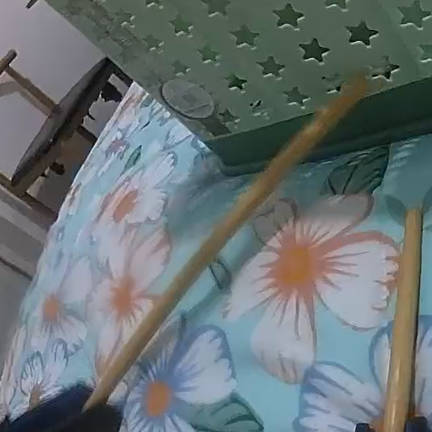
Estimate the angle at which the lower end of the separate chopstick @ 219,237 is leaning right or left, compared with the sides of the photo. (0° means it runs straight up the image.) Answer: left by 40°
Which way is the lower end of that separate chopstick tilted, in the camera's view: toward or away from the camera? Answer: away
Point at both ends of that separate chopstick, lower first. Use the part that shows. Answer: 91,409 and 366,79
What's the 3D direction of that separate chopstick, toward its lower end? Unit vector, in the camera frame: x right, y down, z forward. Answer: [-0.63, 0.75, 0.21]
